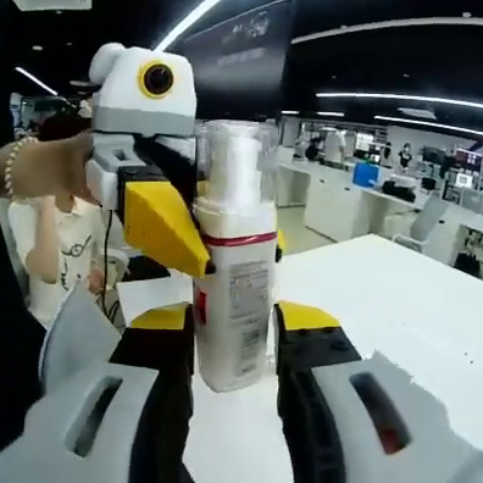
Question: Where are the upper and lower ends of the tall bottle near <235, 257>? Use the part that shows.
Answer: <239, 121> and <232, 391>

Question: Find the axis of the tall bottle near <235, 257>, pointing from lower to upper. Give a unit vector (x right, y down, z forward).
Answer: x=0.03, y=-0.96, z=-0.29

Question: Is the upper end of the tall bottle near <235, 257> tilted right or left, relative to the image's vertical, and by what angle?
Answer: 1° right

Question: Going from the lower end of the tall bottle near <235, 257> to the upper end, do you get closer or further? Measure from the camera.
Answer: closer

